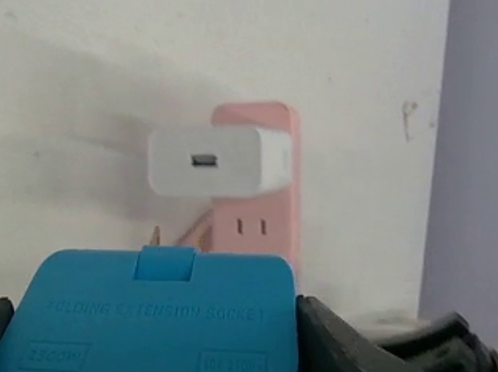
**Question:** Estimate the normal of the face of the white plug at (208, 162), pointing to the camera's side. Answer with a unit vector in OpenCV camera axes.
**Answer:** [-0.32, 0.15, -0.94]

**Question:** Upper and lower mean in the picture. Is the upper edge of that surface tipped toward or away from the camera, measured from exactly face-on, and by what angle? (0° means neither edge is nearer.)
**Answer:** 7° toward the camera

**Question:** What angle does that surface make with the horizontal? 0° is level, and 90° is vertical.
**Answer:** 72°

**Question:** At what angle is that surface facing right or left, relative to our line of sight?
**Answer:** 22° left

